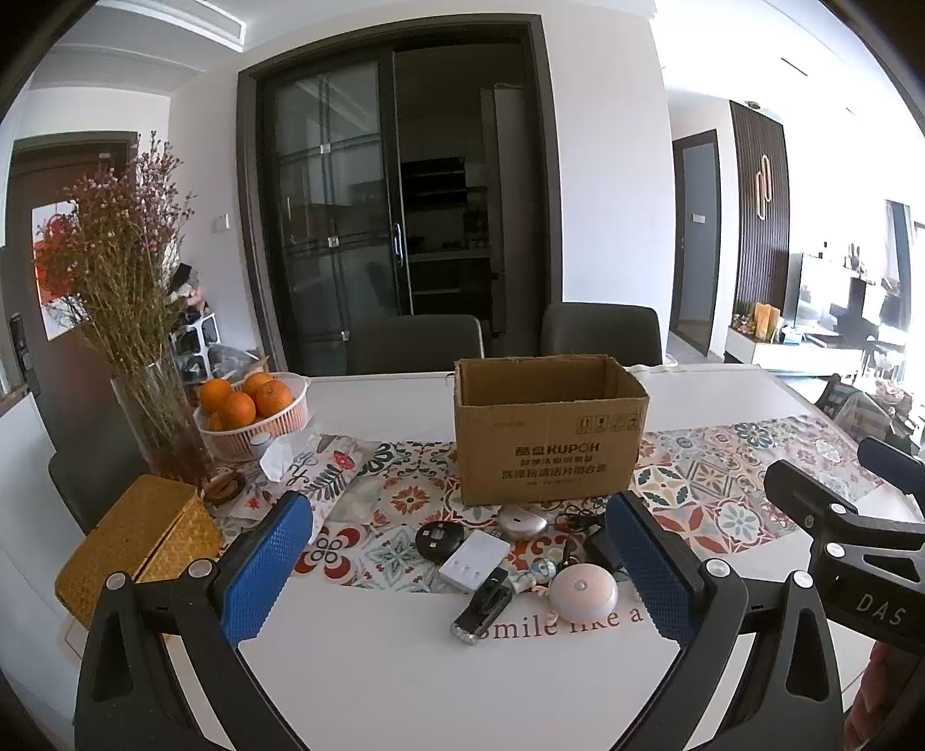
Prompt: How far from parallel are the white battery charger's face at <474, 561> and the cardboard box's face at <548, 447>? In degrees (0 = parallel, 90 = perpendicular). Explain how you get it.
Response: Normal (right, down, forward): [-0.01, -0.90, -0.44]
Other normal: [-0.04, 0.41, -0.91]
Result: 88°

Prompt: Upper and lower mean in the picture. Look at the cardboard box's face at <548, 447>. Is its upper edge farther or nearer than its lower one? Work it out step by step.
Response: Normal (right, down, forward): [-0.04, 0.41, -0.91]
Result: nearer

